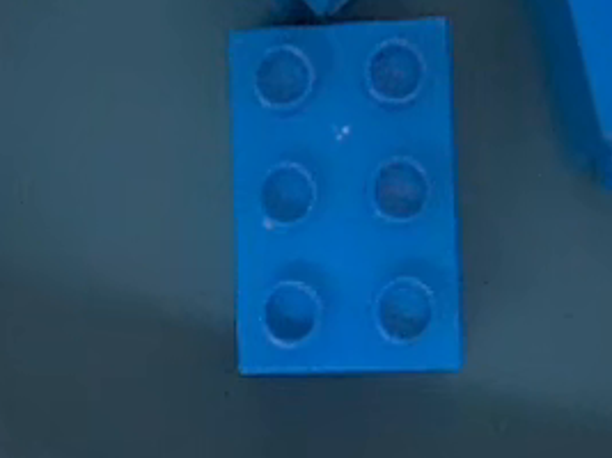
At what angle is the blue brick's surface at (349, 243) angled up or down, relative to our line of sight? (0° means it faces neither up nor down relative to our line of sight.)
up by 4 deg

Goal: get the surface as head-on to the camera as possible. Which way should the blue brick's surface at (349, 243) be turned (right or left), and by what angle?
0 deg

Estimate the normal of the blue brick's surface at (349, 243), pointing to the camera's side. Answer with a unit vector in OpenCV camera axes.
(-0.03, -0.07, -1.00)

